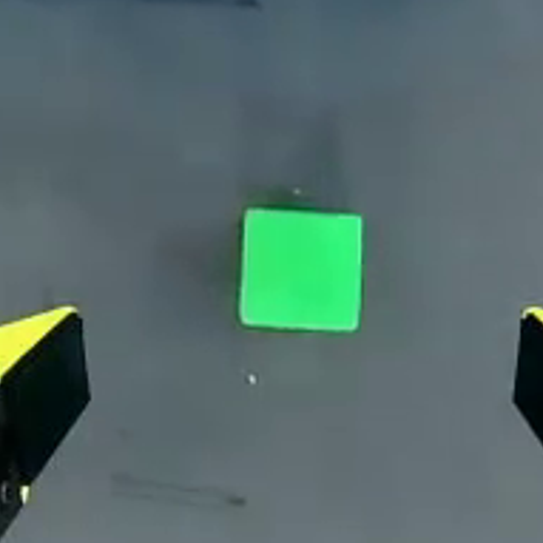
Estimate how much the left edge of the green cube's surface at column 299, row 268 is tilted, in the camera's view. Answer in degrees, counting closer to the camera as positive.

0

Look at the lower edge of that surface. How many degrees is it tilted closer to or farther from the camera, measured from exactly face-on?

0 degrees

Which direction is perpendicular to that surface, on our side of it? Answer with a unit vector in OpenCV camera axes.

x=-0.05, y=0.00, z=-1.00

